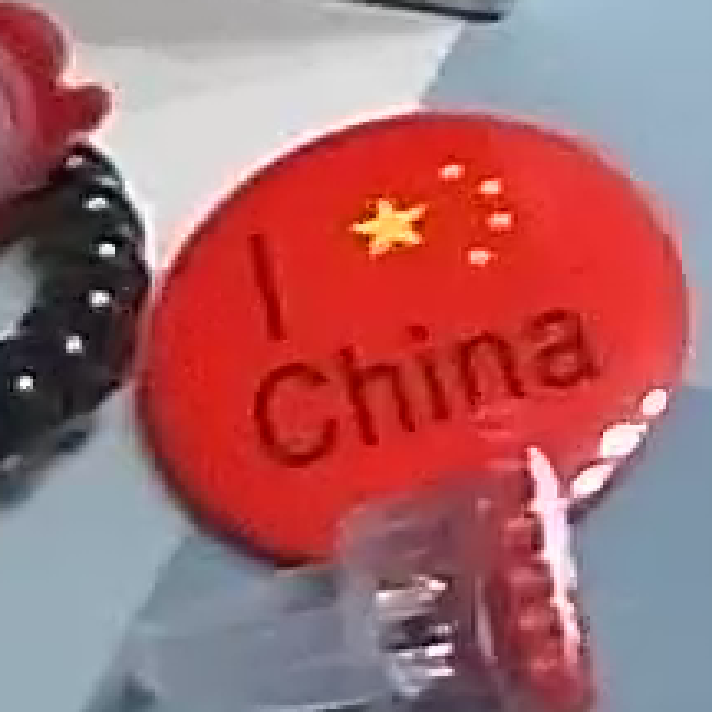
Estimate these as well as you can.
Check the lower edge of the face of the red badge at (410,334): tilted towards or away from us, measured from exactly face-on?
towards us
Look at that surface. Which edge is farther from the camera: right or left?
the left edge
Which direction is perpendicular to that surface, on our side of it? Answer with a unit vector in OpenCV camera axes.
(-0.20, -0.54, -0.82)
